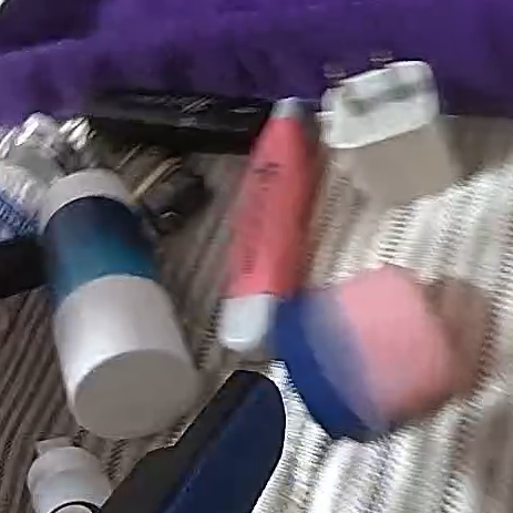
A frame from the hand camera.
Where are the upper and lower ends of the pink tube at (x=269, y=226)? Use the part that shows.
(x=296, y=99) and (x=249, y=354)
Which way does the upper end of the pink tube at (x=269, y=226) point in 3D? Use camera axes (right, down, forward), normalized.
[0.16, -0.82, 0.55]
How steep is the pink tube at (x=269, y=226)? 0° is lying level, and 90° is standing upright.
1 degree
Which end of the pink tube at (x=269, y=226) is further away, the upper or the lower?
upper
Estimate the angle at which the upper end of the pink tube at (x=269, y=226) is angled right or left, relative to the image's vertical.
right by 10 degrees
